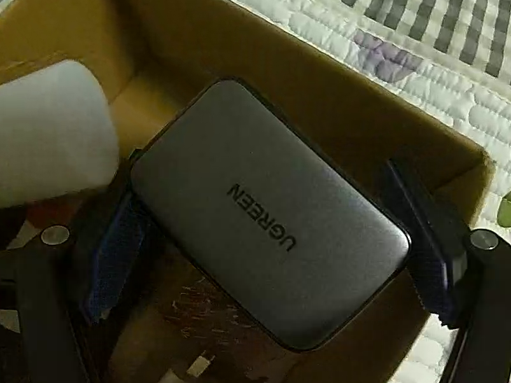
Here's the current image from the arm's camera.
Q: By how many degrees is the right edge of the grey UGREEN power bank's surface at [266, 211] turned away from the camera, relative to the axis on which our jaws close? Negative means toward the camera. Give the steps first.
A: Normal (right, down, forward): (-0.13, 0.03, -0.99)
Line between the fingertips: (1.00, 0.01, -0.03)
Result: -6
